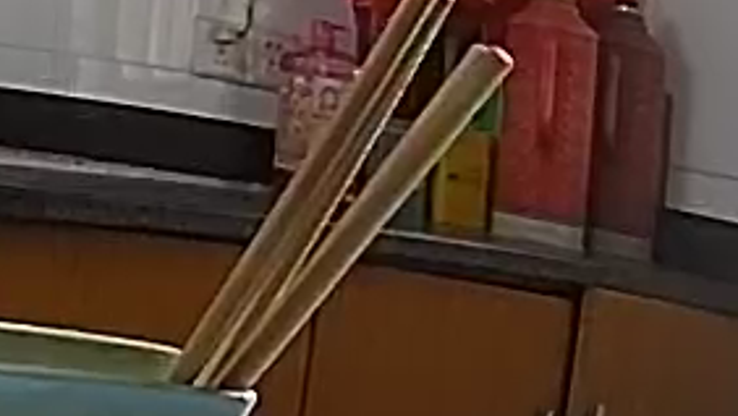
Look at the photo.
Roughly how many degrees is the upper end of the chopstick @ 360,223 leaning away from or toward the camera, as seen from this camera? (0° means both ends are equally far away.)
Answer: 6° toward
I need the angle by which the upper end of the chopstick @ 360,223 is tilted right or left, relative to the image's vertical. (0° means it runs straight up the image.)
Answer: 39° right
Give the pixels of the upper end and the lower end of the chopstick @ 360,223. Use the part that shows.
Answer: 499,49 and 215,394
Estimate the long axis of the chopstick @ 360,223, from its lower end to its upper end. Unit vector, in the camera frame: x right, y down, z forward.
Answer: (0.65, -0.75, -0.10)
